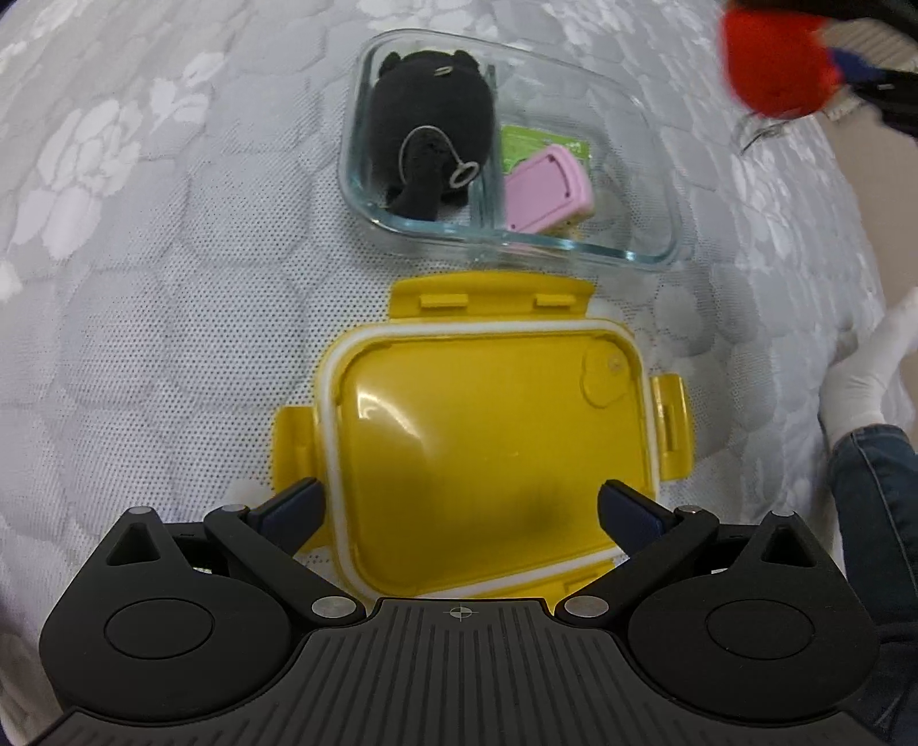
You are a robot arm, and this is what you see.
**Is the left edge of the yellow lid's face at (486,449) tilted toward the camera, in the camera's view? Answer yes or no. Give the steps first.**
Normal (right, down, forward): [0.28, -0.16, -0.95]
Result: yes

